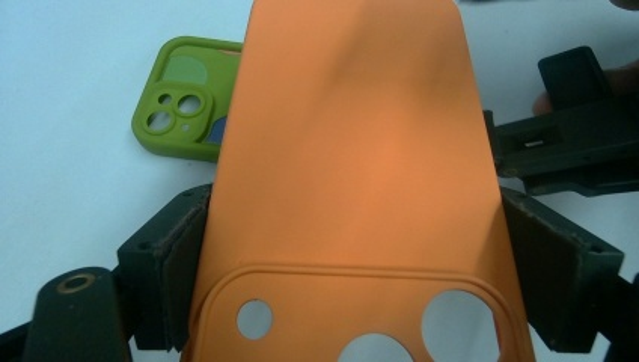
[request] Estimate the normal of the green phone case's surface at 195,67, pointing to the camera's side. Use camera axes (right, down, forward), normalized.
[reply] x=0.09, y=-0.37, z=-0.92
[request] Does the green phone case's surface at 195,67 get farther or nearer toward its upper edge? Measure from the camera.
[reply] farther
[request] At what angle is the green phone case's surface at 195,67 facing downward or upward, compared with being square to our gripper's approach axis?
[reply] 39° up
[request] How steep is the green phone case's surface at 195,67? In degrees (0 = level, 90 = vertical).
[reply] 3°
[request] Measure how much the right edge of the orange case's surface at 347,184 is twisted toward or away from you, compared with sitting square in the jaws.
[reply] 1° away
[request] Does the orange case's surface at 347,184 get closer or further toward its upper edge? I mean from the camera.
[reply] further
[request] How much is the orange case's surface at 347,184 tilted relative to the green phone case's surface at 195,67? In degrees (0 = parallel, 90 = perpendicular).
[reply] 4°
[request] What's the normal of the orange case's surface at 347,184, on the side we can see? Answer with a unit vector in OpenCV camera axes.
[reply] x=0.02, y=-0.40, z=-0.92
